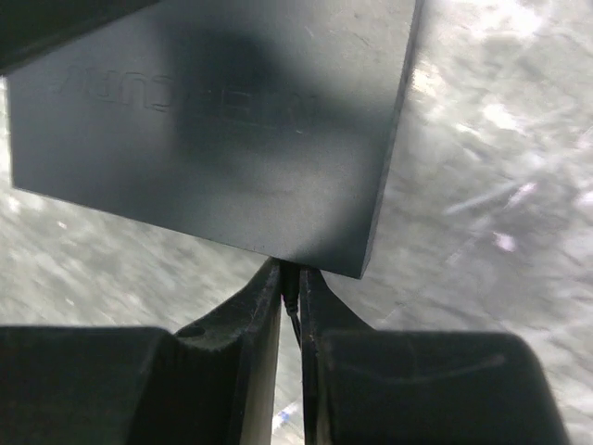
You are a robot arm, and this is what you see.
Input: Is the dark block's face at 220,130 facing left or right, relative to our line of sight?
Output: Left
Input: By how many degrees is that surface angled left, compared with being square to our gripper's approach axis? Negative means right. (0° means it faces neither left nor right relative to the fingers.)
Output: 11
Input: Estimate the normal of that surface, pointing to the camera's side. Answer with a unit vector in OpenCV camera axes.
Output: (-0.18, 0.27, -0.95)
